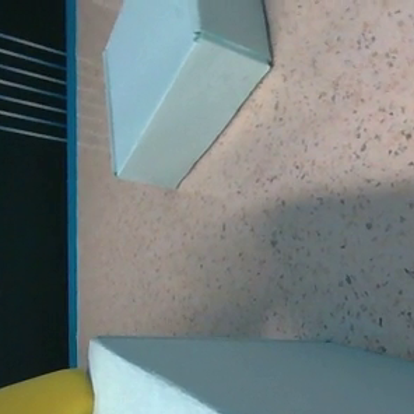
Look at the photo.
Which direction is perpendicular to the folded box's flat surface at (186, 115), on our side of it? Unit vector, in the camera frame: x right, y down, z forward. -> (0.04, 0.88, -0.46)
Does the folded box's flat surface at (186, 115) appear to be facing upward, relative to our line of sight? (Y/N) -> N
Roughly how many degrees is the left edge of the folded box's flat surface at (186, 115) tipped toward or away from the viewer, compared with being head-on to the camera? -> toward by 1 deg
